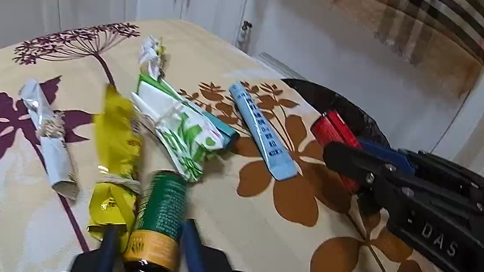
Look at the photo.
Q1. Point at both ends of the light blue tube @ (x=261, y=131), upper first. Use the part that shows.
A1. (x=231, y=84) and (x=288, y=181)

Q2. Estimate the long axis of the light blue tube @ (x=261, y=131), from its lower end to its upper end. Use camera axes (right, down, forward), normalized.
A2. x=-0.46, y=-0.81, z=0.37

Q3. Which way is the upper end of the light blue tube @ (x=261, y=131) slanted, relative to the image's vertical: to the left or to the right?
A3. left

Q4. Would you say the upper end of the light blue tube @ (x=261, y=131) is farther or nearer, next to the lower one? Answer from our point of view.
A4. farther

